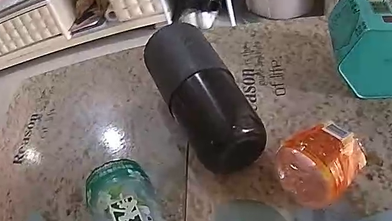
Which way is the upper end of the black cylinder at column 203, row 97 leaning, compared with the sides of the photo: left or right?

Left.

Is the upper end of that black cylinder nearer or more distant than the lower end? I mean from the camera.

More distant.

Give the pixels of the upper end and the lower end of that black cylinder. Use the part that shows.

column 164, row 26 and column 243, row 168

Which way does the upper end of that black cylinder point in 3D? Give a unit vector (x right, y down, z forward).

[-0.39, -0.73, 0.57]

